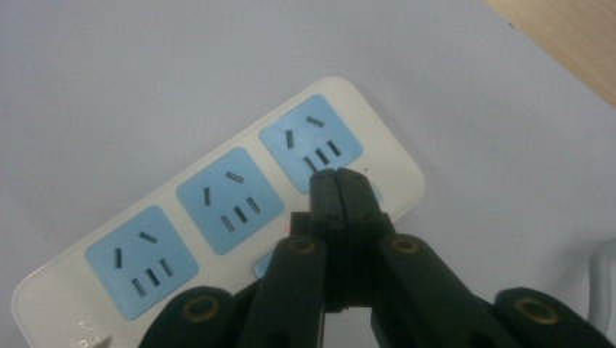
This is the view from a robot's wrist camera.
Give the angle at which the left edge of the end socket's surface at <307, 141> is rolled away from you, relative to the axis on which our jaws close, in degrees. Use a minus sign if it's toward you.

-3

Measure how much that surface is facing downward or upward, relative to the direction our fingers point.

Upward by 28°

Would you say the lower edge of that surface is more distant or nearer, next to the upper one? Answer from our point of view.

Nearer

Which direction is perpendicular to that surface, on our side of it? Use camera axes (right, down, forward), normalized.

x=0.07, y=-0.18, z=-0.98

